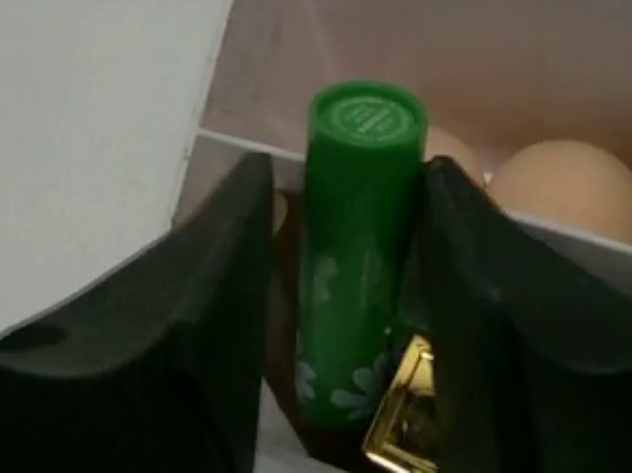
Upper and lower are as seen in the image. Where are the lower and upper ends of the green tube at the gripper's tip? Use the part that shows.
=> <338, 429> and <369, 81>
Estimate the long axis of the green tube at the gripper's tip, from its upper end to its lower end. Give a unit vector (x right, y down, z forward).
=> [-0.06, 0.84, 0.54]
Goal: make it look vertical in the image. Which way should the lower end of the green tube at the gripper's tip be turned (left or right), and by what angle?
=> Turn it 5 degrees right.
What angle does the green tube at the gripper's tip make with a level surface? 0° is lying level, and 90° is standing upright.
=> 53 degrees.
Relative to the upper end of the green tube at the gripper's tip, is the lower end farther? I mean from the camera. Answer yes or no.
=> Yes.
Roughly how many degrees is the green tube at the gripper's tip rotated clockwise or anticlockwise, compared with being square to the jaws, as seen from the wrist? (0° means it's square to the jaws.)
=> 5 degrees clockwise.
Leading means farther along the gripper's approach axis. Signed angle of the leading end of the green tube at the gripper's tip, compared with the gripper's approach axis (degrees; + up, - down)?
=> 62
